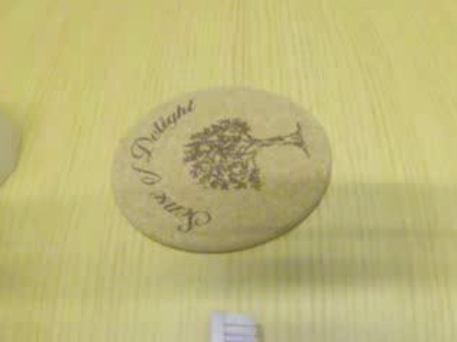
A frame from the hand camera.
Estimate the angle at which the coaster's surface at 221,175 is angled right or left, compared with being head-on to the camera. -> left by 8°
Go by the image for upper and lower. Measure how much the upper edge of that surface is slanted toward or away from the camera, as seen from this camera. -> away from the camera by 35°
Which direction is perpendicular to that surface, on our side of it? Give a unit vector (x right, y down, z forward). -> x=-0.10, y=-0.57, z=-0.81
